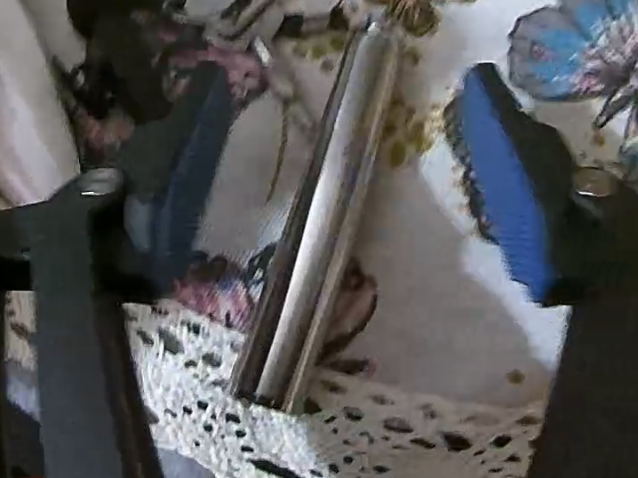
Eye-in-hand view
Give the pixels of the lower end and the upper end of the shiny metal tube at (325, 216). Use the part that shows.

(267, 407) and (379, 19)

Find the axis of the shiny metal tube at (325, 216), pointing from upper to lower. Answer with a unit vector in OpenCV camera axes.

x=-0.26, y=0.92, z=-0.28

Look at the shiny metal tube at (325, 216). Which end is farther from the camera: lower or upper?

Upper.

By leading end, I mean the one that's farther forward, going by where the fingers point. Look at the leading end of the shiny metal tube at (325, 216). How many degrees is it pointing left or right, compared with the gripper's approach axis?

Right by 15 degrees.

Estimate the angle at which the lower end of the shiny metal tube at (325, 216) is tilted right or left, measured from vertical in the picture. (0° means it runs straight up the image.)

Left by 16 degrees.

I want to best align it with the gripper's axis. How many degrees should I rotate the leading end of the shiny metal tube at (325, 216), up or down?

Turn it down by 27 degrees.

